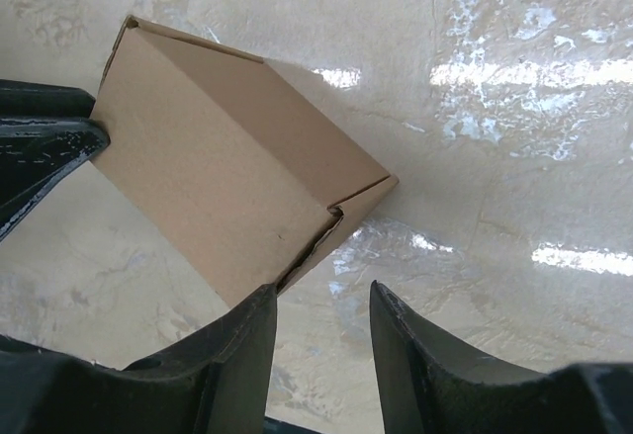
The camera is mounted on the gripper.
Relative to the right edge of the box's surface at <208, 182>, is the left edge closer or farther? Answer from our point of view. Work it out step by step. Normal (right, down, forward): x=-0.38, y=0.15, z=-0.91
Result: Farther
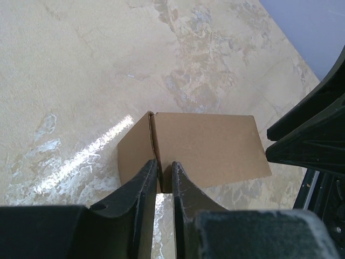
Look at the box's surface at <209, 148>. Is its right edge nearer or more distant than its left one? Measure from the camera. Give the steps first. Normal (right, down, forward): x=0.42, y=-0.32, z=-0.85
Result: More distant
